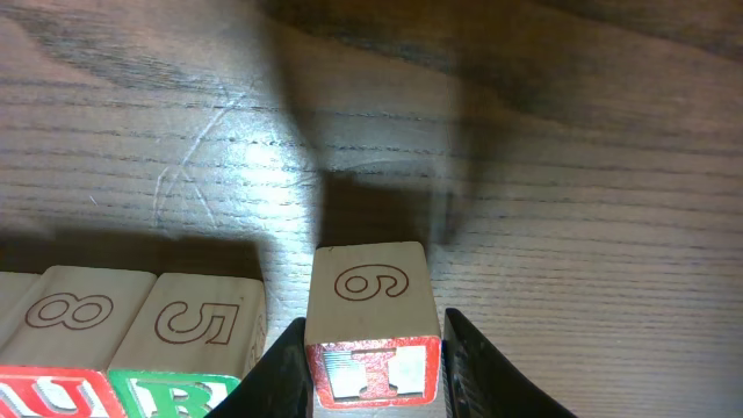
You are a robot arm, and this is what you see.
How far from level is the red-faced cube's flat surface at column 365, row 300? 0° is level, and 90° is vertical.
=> 86°
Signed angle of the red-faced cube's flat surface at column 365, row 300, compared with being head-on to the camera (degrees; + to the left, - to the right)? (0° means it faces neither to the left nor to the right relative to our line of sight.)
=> 5
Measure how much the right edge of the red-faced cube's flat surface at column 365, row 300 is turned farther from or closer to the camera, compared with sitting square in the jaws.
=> closer to the camera by 3°
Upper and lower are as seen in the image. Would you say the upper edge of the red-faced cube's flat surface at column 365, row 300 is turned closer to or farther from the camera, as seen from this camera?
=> farther from the camera
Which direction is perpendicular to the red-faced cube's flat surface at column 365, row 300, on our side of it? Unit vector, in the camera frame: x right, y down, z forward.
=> x=-0.05, y=-0.76, z=-0.64
